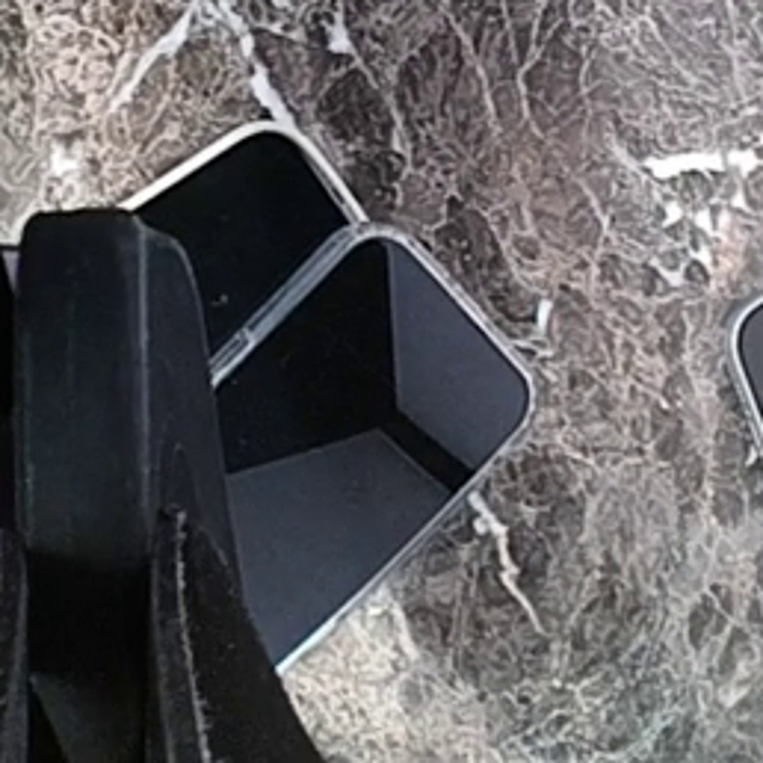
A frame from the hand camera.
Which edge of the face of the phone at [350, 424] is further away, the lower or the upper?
the lower edge
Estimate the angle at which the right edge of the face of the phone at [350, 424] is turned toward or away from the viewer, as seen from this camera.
away from the viewer by 17°
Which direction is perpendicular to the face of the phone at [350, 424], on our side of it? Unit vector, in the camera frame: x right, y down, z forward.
[0.31, 0.24, -0.92]
